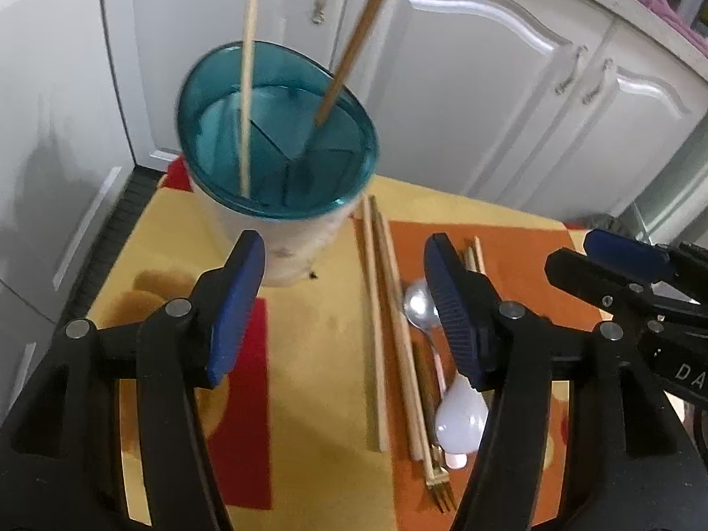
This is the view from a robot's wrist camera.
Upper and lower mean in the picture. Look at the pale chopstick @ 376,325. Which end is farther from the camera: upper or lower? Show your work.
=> Ends: upper 365,195; lower 384,452
Axis, lower to upper (right, down, forward): (-0.05, -0.89, 0.45)
Result: The upper end.
